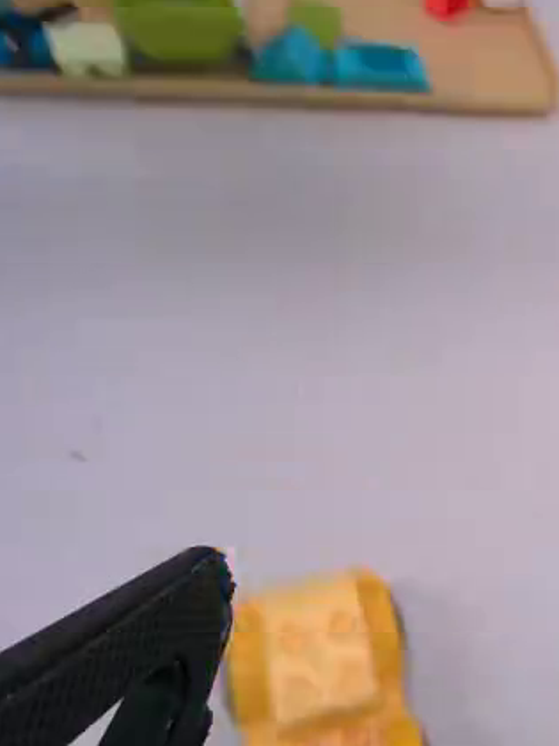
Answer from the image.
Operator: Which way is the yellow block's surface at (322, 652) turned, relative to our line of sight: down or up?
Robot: up
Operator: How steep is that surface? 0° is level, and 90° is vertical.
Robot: 2 degrees
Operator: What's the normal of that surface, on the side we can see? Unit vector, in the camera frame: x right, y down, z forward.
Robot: (-0.02, -0.57, -0.82)
